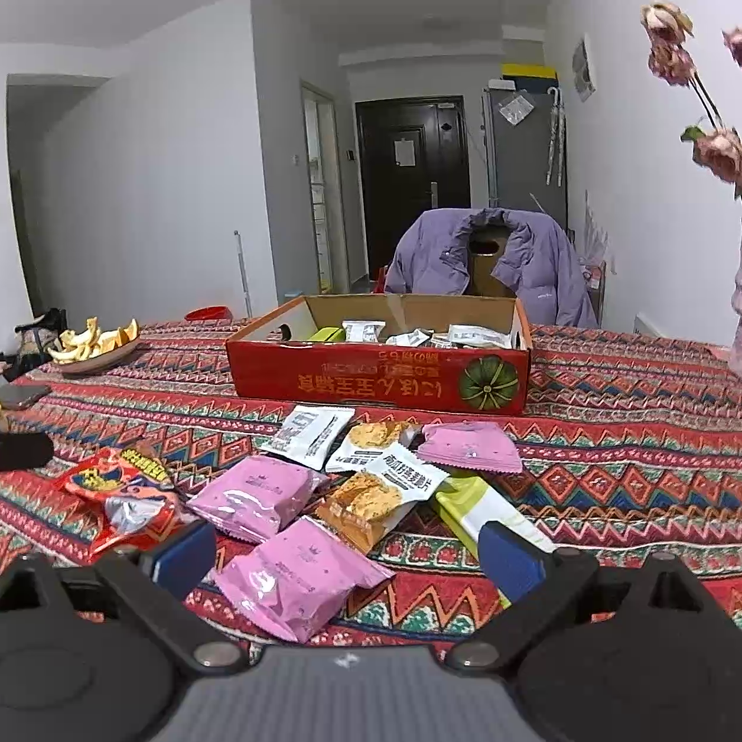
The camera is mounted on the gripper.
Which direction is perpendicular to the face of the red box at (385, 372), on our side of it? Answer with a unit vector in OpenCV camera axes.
x=-0.26, y=0.40, z=-0.88
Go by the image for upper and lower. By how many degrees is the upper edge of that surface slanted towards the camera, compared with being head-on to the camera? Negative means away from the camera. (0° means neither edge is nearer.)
25
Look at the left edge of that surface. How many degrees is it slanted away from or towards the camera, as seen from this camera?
Away from the camera by 15°.
